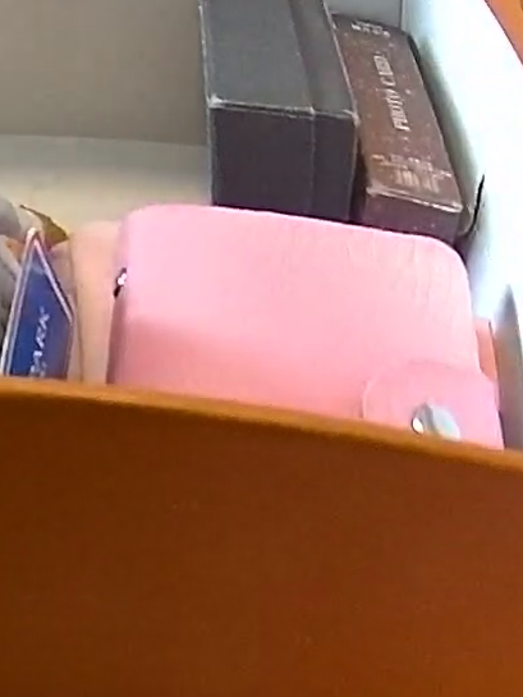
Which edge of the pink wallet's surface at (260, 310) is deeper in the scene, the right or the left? the right edge
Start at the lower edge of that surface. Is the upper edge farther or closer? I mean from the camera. farther
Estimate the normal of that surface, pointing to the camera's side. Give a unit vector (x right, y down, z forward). [0.12, -0.61, -0.78]
